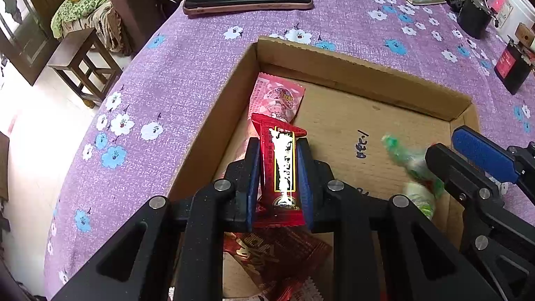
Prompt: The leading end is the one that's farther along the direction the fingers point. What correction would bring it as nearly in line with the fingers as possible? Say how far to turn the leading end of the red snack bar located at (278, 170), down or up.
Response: turn it down by 42°

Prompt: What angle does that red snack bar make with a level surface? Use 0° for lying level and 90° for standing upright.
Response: 2°

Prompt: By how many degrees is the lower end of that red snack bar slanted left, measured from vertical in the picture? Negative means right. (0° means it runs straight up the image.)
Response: 0

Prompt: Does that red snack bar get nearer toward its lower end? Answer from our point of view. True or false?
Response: true

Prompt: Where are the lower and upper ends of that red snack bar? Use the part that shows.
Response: (279, 226) and (278, 112)

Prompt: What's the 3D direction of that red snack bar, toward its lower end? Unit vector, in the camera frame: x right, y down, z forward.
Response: (-0.01, 0.96, -0.27)

